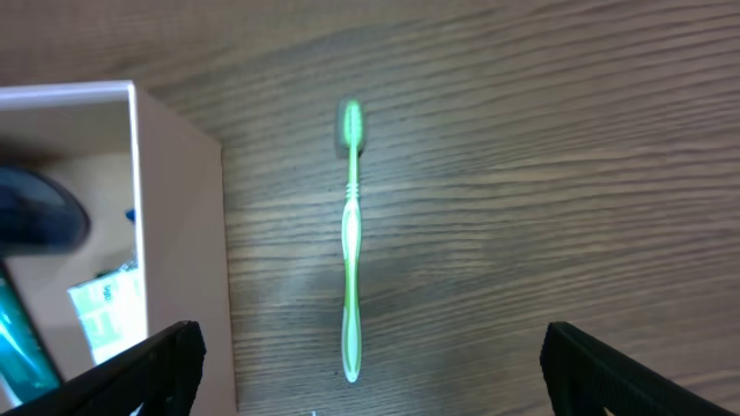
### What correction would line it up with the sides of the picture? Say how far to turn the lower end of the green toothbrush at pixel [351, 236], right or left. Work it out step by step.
Ends: lower [351, 381]; upper [352, 98]
Result: 0 degrees

